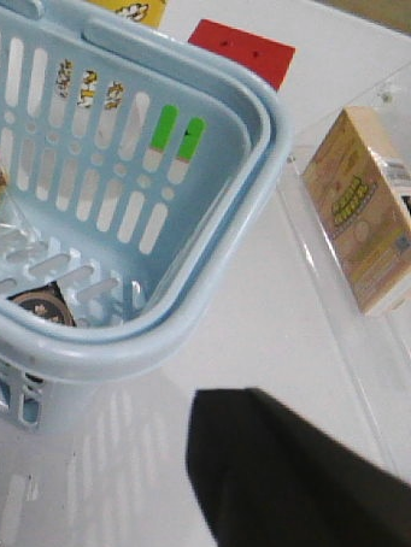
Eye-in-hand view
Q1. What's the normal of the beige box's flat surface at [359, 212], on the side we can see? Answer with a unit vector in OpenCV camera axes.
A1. x=-0.92, y=-0.01, z=-0.38

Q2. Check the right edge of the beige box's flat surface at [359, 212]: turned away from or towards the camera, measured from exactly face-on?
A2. towards the camera

